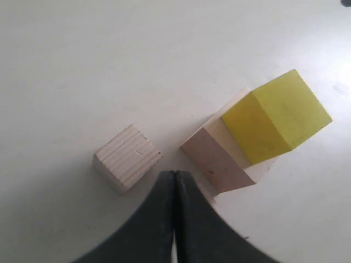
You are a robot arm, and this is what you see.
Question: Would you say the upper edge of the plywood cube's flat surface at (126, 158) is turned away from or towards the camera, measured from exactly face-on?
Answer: Away

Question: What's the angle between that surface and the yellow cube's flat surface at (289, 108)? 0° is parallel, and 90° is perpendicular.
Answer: 1°

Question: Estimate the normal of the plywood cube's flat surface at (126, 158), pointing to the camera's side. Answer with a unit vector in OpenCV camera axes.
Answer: [0.29, -0.33, -0.90]

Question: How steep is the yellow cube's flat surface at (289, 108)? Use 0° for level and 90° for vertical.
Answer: 1°

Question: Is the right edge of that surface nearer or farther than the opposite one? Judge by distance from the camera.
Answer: Farther

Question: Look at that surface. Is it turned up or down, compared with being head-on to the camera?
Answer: Up

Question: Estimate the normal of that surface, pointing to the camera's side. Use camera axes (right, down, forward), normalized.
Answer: [0.28, -0.32, -0.90]

